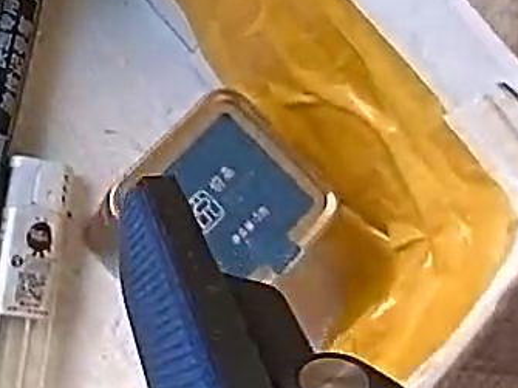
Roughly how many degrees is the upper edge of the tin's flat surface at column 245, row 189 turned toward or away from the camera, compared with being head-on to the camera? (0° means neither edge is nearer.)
13° away
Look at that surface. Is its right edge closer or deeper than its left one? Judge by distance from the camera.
deeper
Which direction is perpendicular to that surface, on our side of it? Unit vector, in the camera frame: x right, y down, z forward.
[0.30, -0.22, -0.93]
